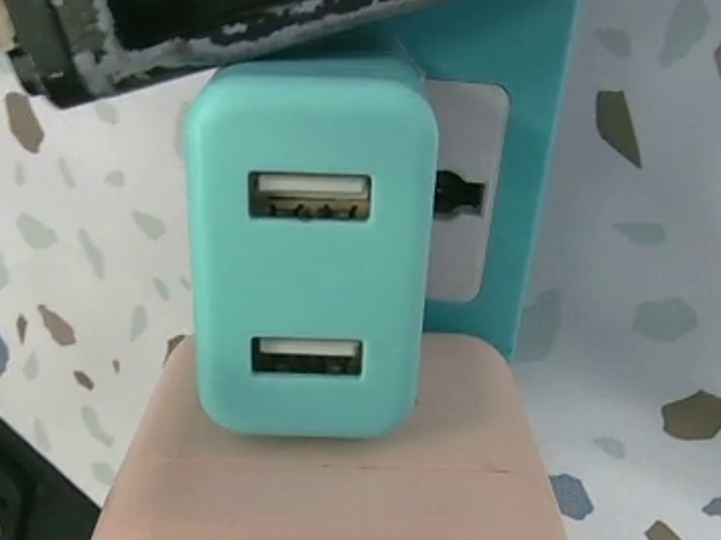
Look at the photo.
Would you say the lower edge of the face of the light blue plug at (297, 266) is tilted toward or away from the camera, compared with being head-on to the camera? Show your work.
Normal (right, down, forward): [-0.05, 0.31, -0.95]
Result: away from the camera
